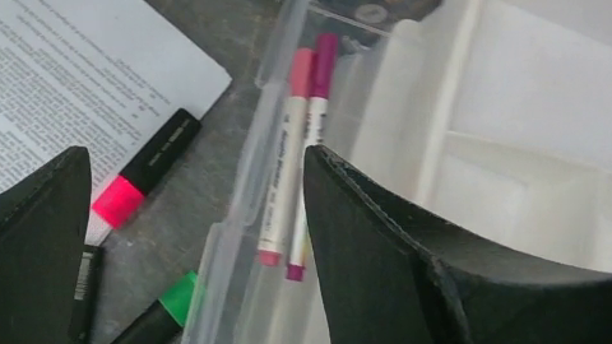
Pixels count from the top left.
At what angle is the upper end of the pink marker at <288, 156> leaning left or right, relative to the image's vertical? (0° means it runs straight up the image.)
9 deg right
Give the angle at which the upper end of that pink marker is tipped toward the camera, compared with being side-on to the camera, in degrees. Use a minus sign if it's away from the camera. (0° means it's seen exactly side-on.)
-13
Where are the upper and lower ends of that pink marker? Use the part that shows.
<306, 48> and <271, 266>
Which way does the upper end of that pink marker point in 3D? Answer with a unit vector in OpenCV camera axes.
(0.16, -0.97, 0.19)
